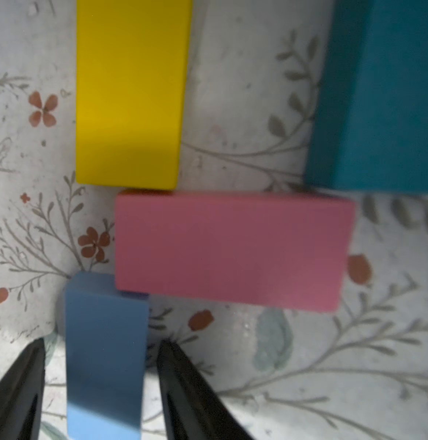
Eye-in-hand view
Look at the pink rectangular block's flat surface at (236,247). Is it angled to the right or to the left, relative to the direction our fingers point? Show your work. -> Normal (right, down, forward): [0.16, 0.24, -0.96]
Fingers: [-0.35, -0.46, 0.82]
Result: Left.
